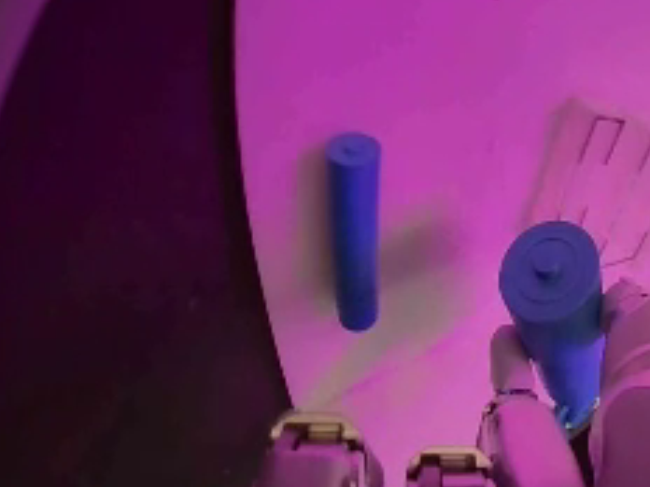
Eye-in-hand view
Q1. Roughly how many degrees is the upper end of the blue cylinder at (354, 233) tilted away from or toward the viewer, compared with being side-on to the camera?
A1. Toward the viewer by 37 degrees

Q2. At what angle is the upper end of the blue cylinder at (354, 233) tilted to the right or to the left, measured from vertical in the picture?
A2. To the left by 2 degrees

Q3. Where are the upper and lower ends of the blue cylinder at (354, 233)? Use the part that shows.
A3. (353, 132) and (361, 331)

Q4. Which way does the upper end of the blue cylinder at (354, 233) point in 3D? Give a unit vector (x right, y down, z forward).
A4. (-0.12, -0.80, -0.58)

